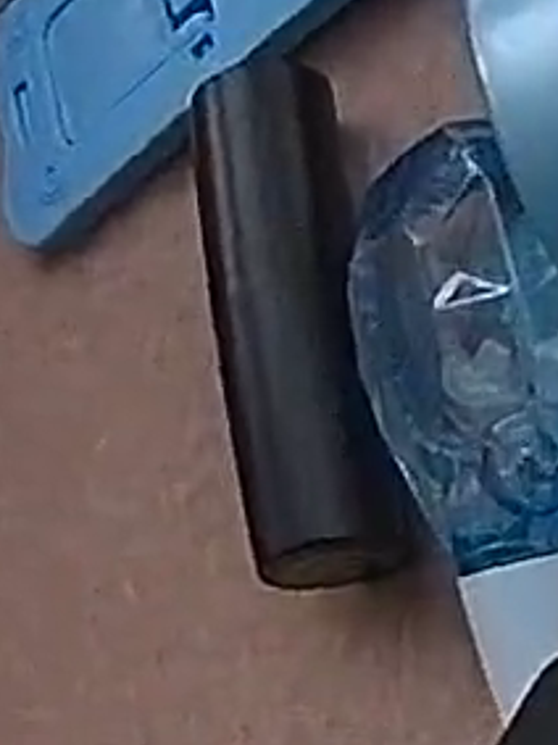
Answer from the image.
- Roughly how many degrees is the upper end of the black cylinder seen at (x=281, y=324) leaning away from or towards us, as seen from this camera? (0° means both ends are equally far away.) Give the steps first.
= Ends: upper (x=250, y=58); lower (x=328, y=588)
Axis, lower to upper (right, down, forward): x=-0.13, y=-0.91, z=0.39
Result: away by 25°
